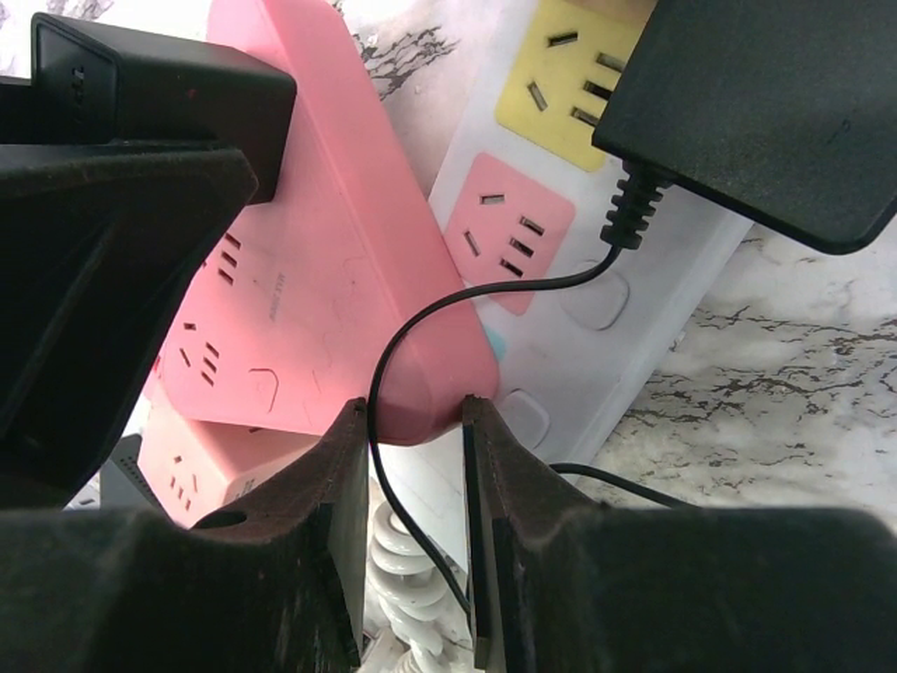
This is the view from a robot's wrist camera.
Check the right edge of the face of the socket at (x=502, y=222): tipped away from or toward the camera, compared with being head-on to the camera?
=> toward the camera
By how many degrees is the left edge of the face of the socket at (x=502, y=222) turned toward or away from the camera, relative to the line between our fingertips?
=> away from the camera by 35°
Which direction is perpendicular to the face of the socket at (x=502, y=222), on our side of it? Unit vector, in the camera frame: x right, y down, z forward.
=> (-0.58, 0.17, -0.79)
